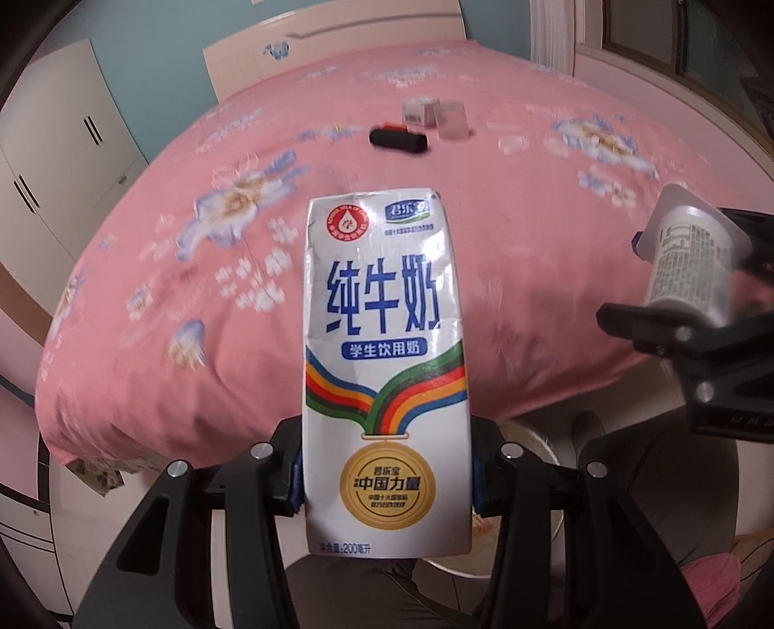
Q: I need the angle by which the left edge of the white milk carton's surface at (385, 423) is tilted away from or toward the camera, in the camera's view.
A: away by 4 degrees
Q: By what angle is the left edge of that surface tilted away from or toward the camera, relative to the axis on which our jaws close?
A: away by 4 degrees
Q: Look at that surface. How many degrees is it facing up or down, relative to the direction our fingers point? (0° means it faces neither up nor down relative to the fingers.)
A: up by 33 degrees
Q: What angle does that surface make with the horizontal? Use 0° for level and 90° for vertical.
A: 16 degrees
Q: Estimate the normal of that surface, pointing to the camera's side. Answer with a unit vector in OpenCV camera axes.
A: [-0.07, -0.32, -0.95]
